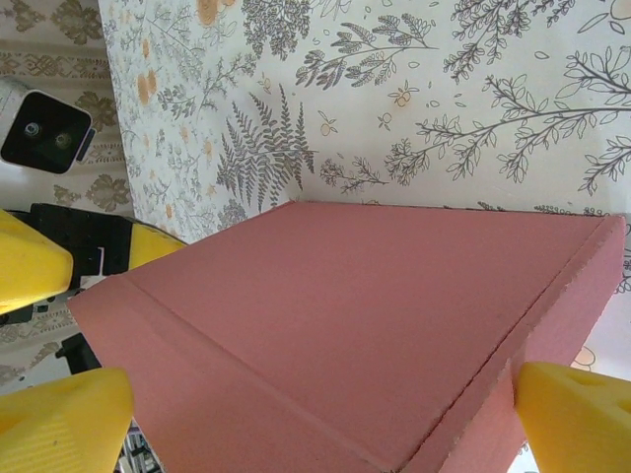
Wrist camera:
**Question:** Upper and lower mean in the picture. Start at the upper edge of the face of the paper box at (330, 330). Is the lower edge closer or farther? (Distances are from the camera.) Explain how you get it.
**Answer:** Normal (right, down, forward): (-0.20, -0.92, -0.33)
Result: Closer

